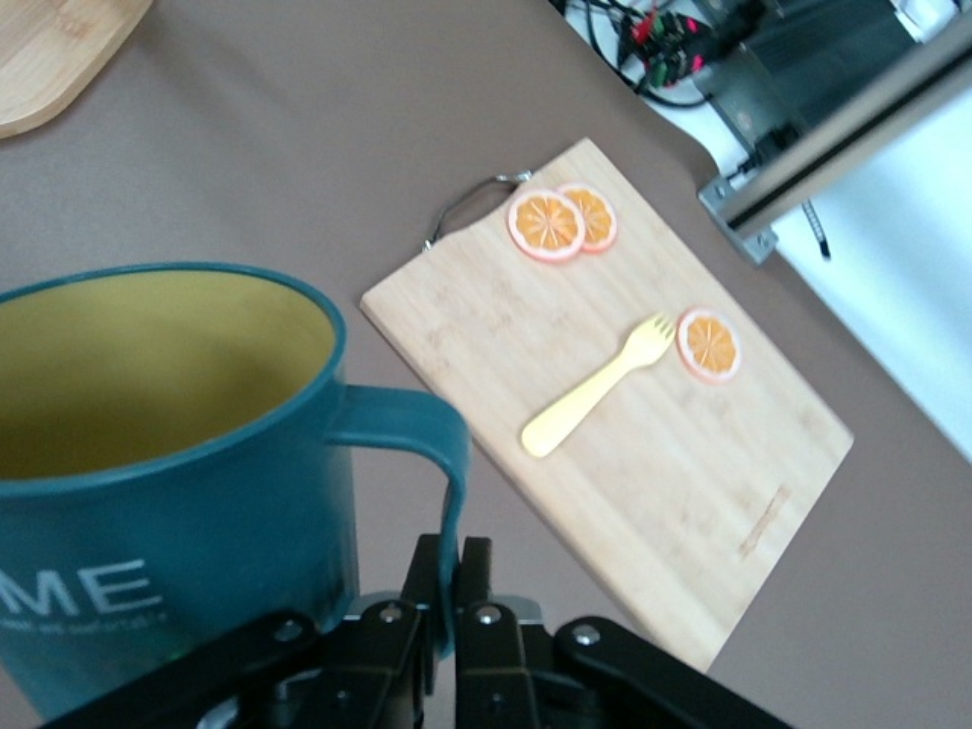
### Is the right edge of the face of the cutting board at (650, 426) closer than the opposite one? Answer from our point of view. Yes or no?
no

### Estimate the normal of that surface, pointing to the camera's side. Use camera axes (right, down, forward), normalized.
(0.31, -0.28, -0.91)

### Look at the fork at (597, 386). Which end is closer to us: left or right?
left

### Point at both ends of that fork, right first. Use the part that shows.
(672, 321) and (524, 448)

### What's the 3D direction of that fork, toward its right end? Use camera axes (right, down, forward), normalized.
(0.73, -0.55, 0.41)

